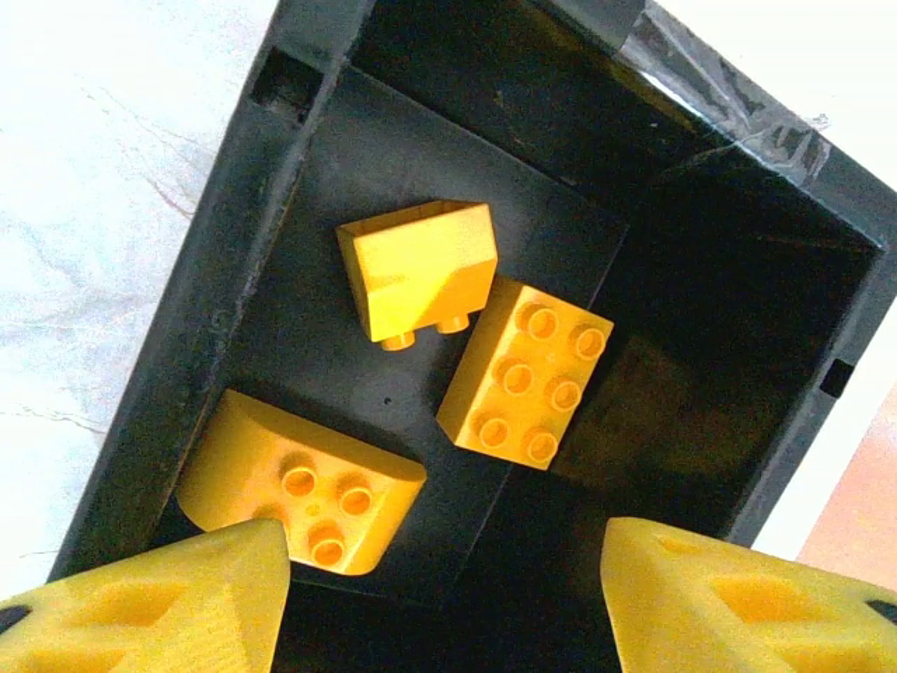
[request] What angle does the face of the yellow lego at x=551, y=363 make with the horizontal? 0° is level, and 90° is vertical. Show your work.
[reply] Normal (right, down, forward): x=0.29, y=0.26, z=-0.92
Up: x=0.30, y=0.24, z=-0.92
Result: 1°.
